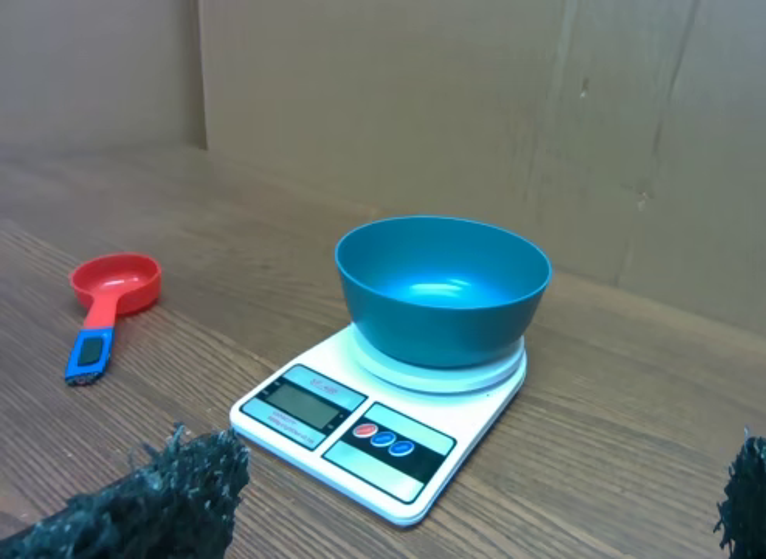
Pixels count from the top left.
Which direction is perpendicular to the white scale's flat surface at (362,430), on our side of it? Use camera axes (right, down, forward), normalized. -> x=-0.03, y=-0.85, z=-0.53
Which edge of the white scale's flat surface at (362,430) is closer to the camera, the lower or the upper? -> The lower edge.
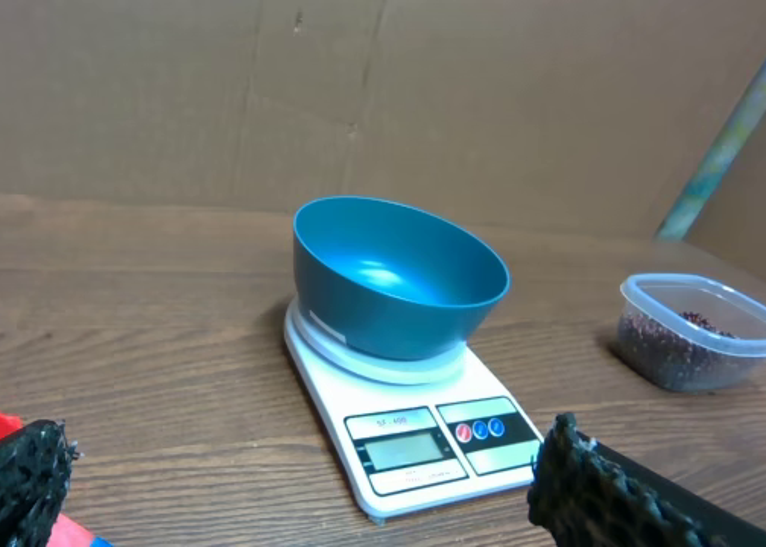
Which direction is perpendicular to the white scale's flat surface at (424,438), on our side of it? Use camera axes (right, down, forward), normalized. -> x=0.32, y=-0.79, z=-0.52
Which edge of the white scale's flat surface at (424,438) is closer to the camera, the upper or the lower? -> The lower edge.
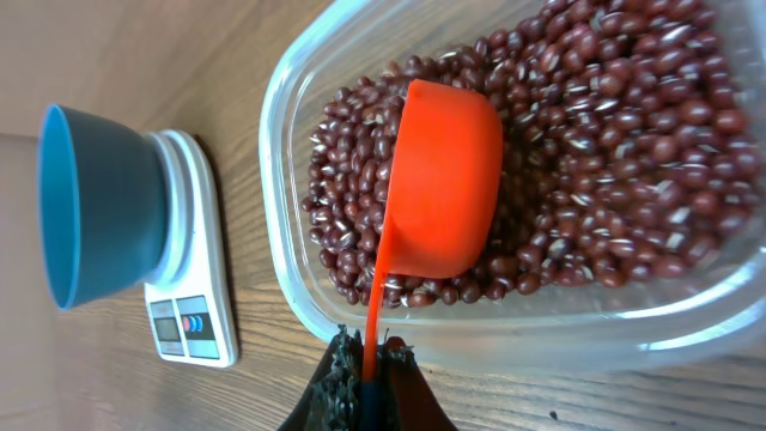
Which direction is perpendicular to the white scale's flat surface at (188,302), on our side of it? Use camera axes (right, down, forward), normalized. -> x=-0.63, y=0.11, z=-0.77
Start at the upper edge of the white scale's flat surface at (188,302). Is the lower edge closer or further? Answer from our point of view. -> Further.
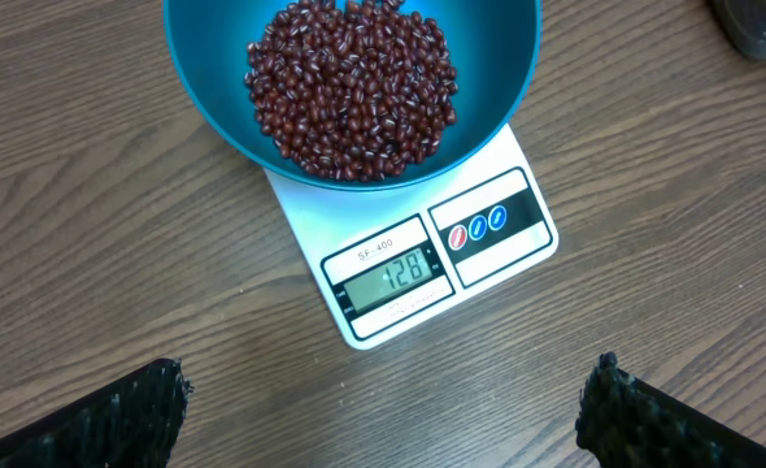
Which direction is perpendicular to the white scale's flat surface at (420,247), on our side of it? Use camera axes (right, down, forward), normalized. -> x=0.11, y=0.00, z=-0.99
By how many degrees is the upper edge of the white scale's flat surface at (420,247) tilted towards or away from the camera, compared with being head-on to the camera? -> 2 deg towards the camera.
